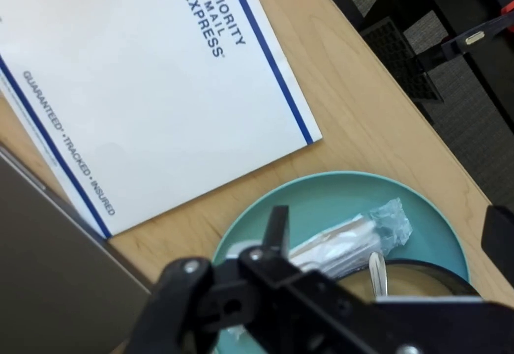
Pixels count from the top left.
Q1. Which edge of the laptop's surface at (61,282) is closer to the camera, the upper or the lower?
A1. upper

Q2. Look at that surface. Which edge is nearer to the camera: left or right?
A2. right

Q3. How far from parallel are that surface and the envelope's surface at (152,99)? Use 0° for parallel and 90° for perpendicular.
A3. 3°

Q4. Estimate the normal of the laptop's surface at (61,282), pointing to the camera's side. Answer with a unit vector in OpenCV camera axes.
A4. [-0.09, 0.20, -0.97]

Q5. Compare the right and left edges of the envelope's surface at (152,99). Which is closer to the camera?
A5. right

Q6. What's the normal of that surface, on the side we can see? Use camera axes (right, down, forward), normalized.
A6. [-0.09, 0.16, -0.98]

